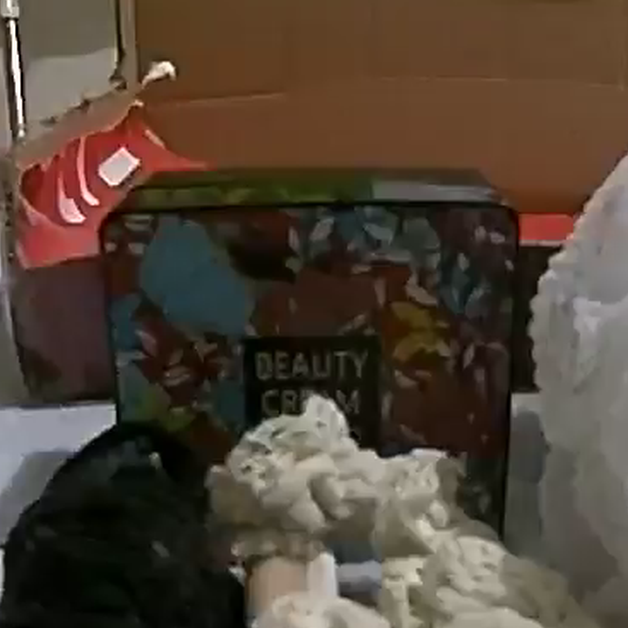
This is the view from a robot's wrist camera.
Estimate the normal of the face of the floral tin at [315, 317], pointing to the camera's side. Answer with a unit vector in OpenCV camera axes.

x=-0.03, y=0.27, z=-0.96

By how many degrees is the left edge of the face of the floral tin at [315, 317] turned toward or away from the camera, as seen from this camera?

away by 2°

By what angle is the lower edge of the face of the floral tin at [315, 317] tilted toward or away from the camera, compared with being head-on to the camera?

away by 16°

